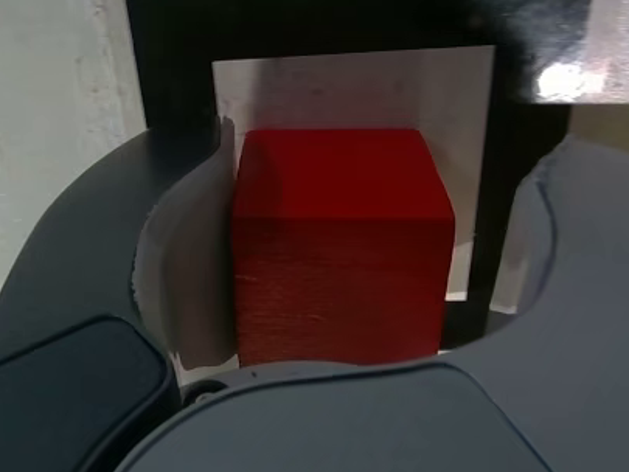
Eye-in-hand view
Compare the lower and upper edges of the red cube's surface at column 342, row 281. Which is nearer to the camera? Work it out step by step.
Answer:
Normal (right, down, forward): [0.02, 0.43, -0.90]
Result: The upper edge
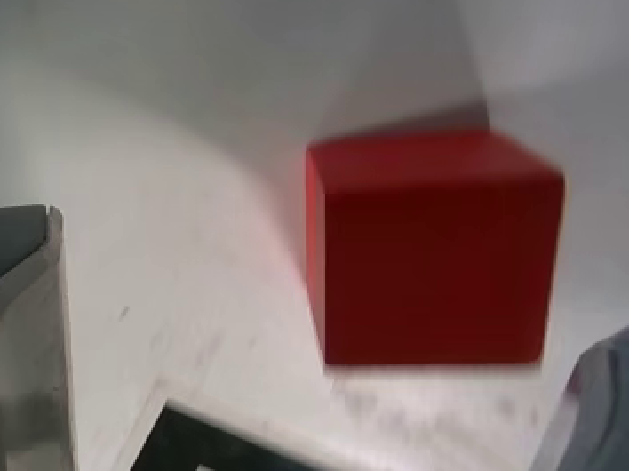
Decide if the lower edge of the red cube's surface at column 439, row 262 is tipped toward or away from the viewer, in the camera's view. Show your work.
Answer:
Normal (right, down, forward): [0.11, 0.33, -0.94]
Result: Away from the viewer
